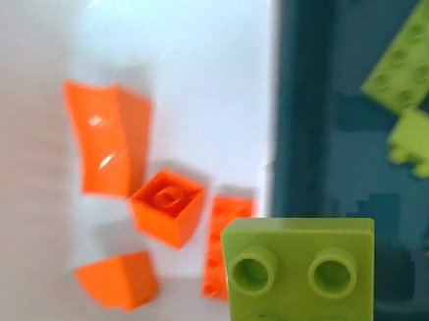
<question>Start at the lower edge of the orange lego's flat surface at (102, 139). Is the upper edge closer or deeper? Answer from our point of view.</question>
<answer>Closer.</answer>
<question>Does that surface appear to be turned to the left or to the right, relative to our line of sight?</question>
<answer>To the left.</answer>
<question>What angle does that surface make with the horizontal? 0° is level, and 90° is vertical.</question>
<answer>18°.</answer>
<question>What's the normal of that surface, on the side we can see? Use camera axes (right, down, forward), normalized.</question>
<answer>x=-0.33, y=0.21, z=-0.92</answer>
